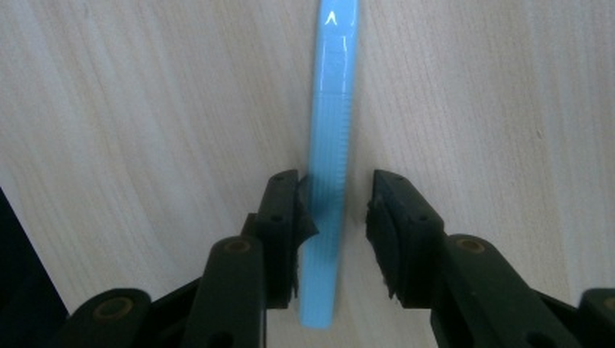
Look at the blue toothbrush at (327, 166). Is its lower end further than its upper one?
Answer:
Yep
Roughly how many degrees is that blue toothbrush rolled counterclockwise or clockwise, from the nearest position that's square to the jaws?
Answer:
2 degrees clockwise
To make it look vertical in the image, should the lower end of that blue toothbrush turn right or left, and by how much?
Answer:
Turn it 4 degrees right
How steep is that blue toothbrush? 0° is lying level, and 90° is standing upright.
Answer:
0 degrees
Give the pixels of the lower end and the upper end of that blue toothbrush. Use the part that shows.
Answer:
(317, 327) and (337, 0)
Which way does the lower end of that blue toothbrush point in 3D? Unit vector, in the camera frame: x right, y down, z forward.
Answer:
x=-0.05, y=0.97, z=0.23
